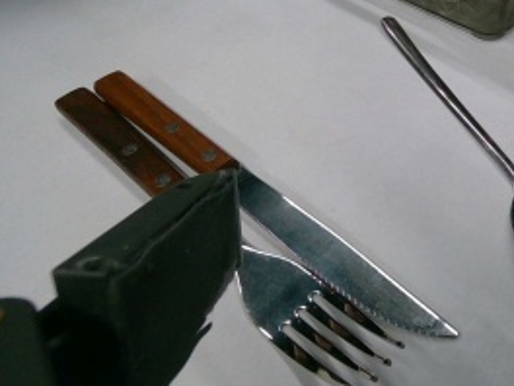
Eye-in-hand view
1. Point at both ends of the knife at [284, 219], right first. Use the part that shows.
[447, 348] and [103, 76]
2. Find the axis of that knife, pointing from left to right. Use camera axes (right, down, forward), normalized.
x=0.64, y=0.53, z=-0.55
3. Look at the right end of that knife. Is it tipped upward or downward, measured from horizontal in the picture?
down
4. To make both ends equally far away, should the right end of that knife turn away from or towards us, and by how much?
turn it 36 degrees away from us
